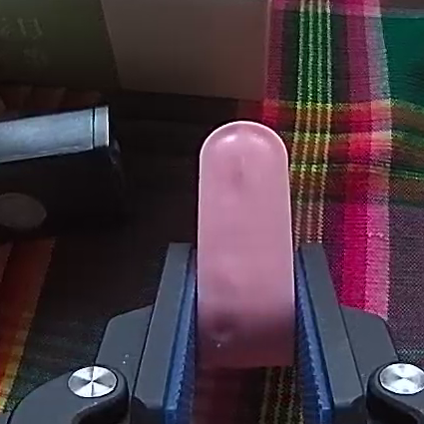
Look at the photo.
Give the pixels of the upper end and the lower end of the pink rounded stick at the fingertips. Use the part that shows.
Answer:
(245, 122) and (246, 367)
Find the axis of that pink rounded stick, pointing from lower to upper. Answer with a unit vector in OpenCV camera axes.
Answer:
[0.01, -0.95, 0.31]
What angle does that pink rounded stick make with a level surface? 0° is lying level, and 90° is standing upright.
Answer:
11 degrees
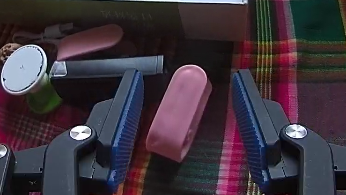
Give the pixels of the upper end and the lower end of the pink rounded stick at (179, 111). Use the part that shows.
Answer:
(195, 65) and (163, 157)
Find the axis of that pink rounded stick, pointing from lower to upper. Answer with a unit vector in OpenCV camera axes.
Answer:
[0.33, -0.92, 0.21]
